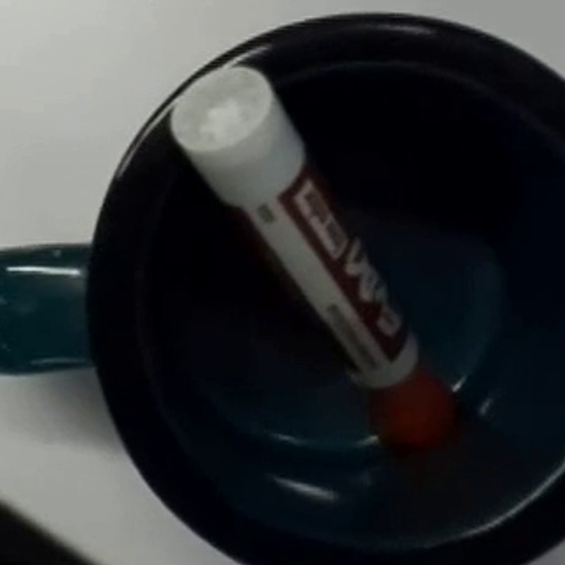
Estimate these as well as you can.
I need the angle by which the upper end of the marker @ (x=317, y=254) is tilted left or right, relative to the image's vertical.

33° left.

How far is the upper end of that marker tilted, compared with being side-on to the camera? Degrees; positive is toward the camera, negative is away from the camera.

53

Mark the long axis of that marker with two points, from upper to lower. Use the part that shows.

(x=200, y=77) and (x=441, y=441)

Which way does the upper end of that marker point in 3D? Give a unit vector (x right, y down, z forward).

x=-0.36, y=-0.52, z=-0.78

